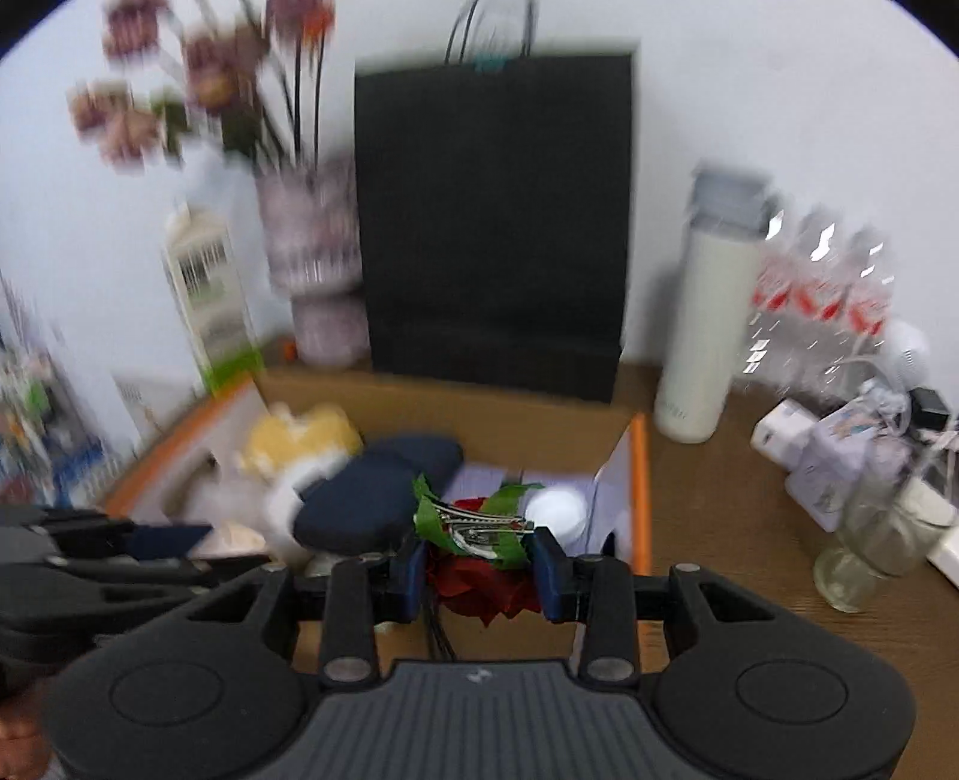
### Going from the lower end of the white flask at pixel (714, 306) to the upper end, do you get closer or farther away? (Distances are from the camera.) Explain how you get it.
Ends: upper (732, 168); lower (681, 442)
Axis, lower to upper (right, down, forward): x=-0.06, y=-0.83, z=-0.55
Result: closer

